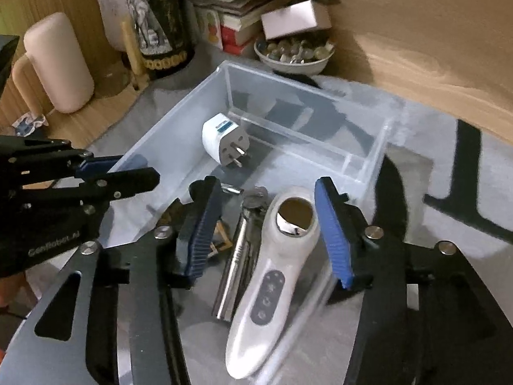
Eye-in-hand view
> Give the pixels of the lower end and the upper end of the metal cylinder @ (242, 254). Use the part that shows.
(222, 321) and (261, 187)
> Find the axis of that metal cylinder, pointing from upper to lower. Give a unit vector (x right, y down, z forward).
(-0.25, 0.88, -0.41)
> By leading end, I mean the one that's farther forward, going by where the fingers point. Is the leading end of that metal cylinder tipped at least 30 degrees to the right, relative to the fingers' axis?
No
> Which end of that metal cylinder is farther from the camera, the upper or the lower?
The upper end
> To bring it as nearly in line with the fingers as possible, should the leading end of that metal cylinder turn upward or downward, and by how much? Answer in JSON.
{"turn": "down", "degrees": 34}
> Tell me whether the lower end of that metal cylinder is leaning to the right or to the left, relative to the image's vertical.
Left
